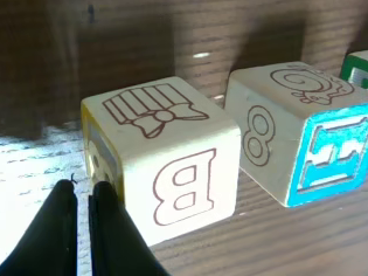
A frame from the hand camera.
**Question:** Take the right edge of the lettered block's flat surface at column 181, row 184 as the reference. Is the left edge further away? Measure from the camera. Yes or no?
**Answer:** No.

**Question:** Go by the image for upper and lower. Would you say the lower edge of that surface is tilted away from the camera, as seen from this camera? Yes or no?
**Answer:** Yes.

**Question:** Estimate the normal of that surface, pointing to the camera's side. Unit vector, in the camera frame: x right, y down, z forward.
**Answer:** x=0.54, y=0.45, z=-0.72

